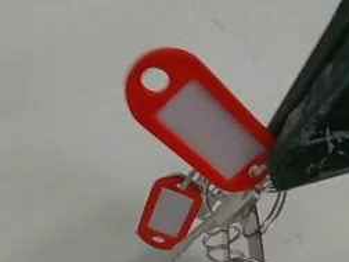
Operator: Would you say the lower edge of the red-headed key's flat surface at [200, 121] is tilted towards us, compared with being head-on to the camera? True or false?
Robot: False
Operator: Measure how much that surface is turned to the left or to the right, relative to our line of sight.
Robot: 10 degrees right
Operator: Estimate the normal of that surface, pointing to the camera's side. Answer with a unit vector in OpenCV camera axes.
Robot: [0.12, 0.50, -0.86]
